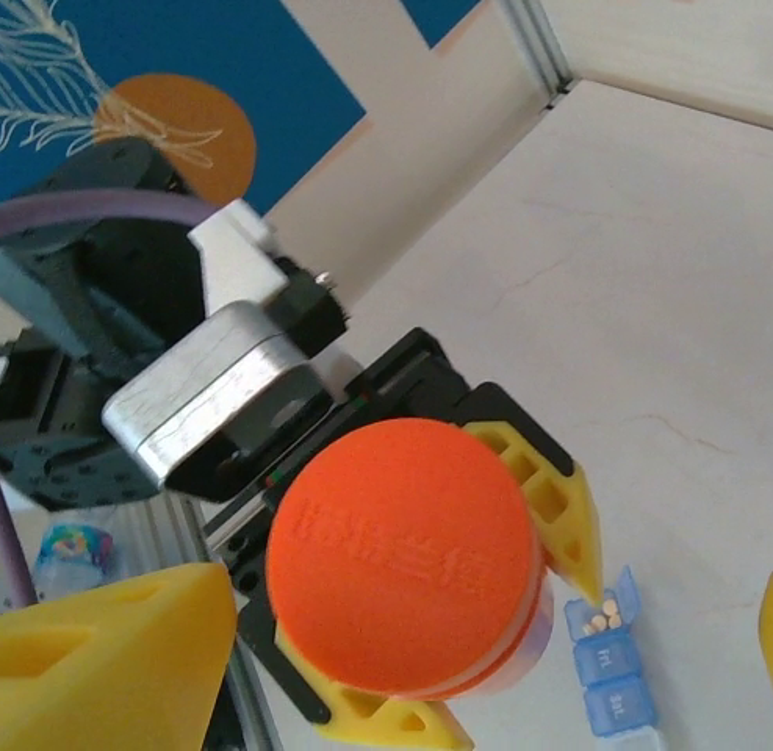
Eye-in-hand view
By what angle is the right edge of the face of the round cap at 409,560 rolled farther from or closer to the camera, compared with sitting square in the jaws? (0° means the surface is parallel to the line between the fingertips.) Closer by 1 degree.
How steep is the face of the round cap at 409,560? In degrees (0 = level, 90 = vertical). 28 degrees.
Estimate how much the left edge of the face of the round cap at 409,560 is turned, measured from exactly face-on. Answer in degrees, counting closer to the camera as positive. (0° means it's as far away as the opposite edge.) -8
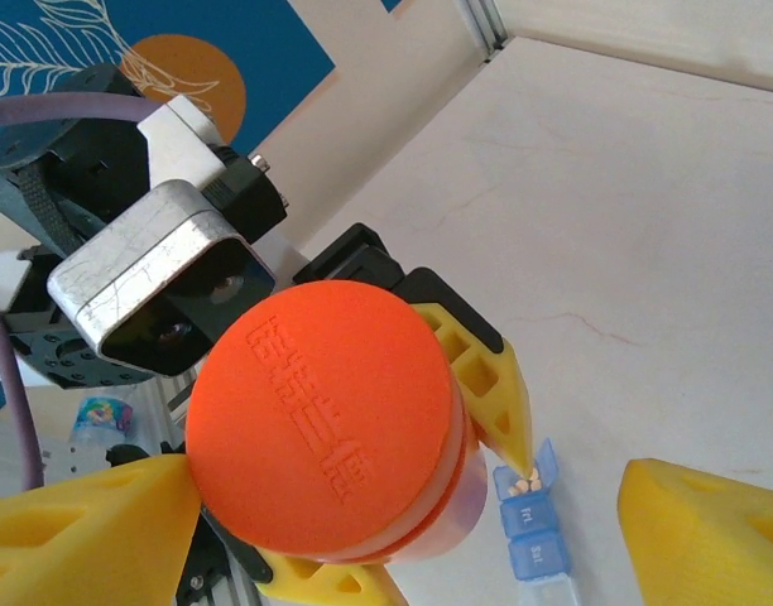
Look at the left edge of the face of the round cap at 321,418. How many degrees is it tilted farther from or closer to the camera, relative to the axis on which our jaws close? Farther by 8 degrees.
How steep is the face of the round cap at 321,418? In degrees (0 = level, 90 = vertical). 25 degrees.
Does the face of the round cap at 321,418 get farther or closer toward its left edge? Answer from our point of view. Farther.
